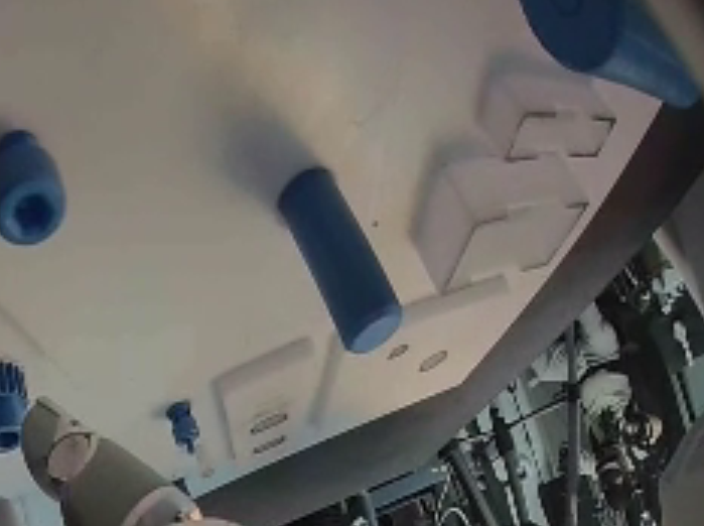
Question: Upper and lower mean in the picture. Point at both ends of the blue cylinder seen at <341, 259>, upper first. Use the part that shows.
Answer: <296, 177> and <381, 344>

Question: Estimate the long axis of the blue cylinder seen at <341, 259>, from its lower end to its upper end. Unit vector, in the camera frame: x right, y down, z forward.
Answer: x=-0.47, y=-0.77, z=0.43

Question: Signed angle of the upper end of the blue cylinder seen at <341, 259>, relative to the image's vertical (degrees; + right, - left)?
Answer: -27

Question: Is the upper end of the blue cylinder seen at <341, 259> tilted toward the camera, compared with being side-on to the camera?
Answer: No.

